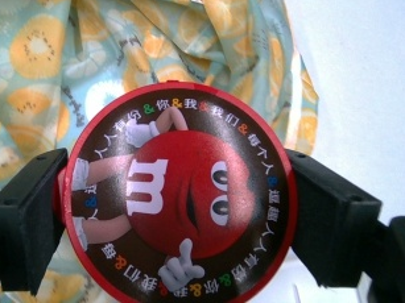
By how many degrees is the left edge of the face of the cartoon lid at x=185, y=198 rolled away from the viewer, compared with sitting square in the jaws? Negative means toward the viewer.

-1

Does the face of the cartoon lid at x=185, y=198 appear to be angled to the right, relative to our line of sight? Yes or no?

Yes.

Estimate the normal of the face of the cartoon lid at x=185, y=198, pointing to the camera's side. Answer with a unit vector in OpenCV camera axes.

(0.22, -0.06, -0.97)

